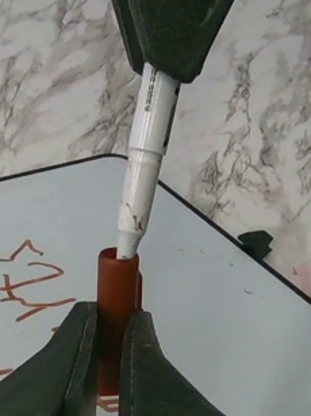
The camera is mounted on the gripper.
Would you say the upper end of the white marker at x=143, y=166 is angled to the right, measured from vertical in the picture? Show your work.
Ends: upper x=163, y=67; lower x=124, y=259
Result: yes

